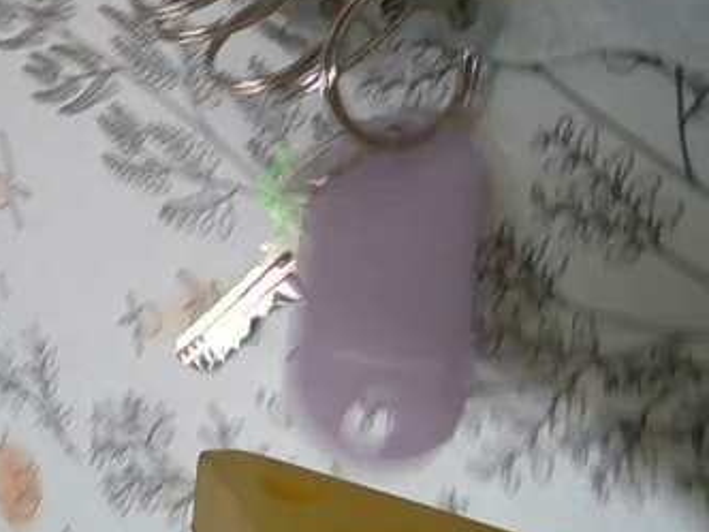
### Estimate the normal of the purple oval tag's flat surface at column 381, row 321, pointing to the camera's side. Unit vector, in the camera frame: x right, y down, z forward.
(-0.47, 0.08, -0.88)

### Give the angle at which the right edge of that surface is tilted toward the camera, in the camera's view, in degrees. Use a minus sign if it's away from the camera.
27

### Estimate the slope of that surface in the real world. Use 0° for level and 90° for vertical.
1 degree

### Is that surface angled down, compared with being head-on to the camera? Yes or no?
Yes

